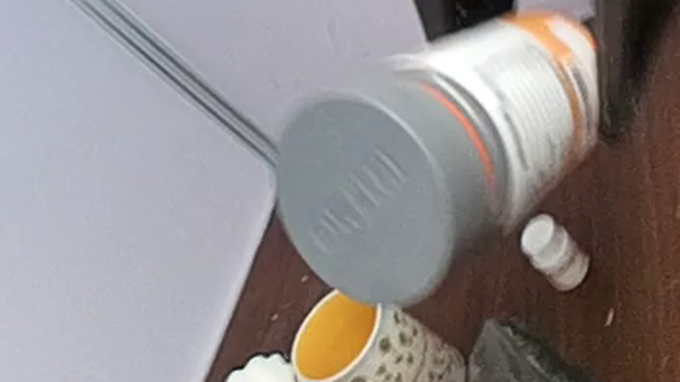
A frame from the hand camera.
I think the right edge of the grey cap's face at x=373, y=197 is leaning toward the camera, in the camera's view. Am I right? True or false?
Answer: true
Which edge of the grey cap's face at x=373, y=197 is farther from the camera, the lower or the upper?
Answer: lower
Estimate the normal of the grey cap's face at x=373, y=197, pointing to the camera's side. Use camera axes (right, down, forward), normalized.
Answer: (-0.63, 0.37, -0.69)
